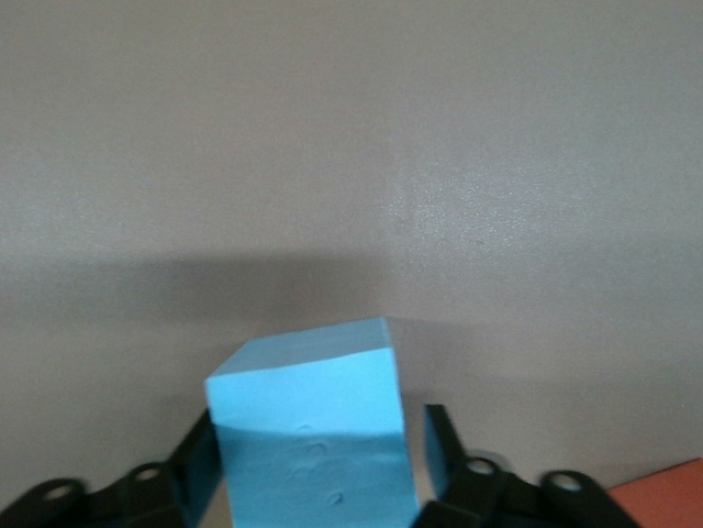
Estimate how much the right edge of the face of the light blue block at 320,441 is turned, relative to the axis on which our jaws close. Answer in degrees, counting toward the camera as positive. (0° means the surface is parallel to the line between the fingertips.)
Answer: 1
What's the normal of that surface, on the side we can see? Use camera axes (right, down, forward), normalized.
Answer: [-0.02, 0.03, -1.00]
